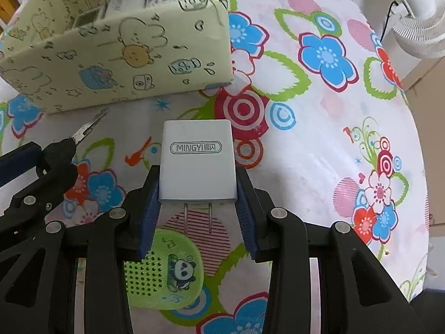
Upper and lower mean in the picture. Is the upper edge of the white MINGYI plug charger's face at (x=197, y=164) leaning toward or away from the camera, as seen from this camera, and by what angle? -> away by 17 degrees
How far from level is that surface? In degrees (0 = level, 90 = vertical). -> 6 degrees
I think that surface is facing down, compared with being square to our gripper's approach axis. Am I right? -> no
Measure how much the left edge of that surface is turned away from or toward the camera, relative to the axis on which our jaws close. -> away by 1 degree
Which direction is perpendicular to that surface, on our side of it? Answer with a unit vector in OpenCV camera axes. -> [0.09, -0.28, -0.95]
